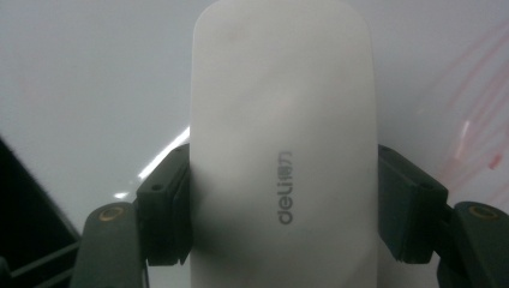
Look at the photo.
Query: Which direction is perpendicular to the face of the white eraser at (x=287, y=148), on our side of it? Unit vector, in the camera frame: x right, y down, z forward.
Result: x=-0.02, y=-0.09, z=-1.00
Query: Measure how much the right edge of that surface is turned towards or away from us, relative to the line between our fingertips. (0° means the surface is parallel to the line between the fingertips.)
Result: towards us by 1 degree
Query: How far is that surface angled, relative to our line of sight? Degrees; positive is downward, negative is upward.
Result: -4
